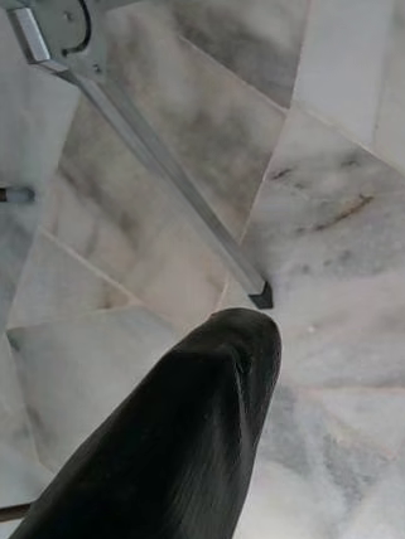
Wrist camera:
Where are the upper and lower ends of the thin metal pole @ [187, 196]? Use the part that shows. [81, 62] and [272, 306]
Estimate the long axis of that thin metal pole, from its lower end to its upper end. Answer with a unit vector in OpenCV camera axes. (-0.46, -0.54, -0.71)
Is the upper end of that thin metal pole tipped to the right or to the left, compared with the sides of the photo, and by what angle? 38 degrees to the left
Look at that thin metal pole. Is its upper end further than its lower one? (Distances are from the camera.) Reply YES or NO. NO
